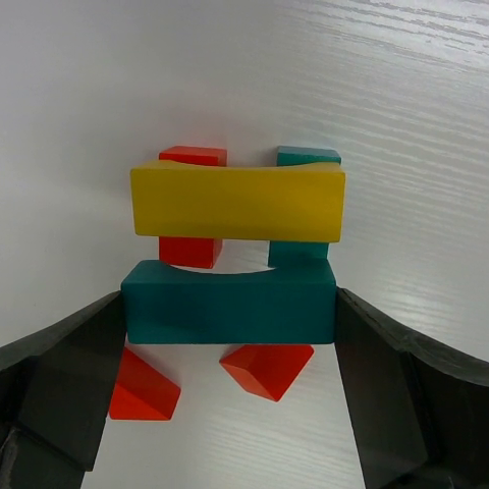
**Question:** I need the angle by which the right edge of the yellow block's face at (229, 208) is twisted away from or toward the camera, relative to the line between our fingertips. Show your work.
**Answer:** Normal (right, down, forward): (-0.09, 0.29, -0.95)
Line between the fingertips: (1.00, -0.01, 0.00)
Result: toward the camera by 5°

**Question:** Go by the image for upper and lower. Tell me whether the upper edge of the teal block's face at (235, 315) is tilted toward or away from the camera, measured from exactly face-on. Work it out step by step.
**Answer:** Normal (right, down, forward): (-0.06, 0.22, -0.97)
Result: toward the camera

